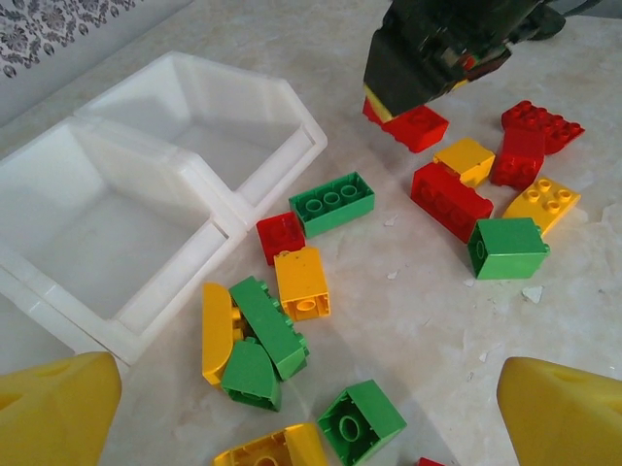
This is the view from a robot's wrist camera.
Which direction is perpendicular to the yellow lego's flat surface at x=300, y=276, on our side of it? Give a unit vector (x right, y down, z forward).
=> [-0.08, -0.62, -0.78]
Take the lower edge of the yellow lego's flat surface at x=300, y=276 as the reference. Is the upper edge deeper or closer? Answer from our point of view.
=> Deeper.
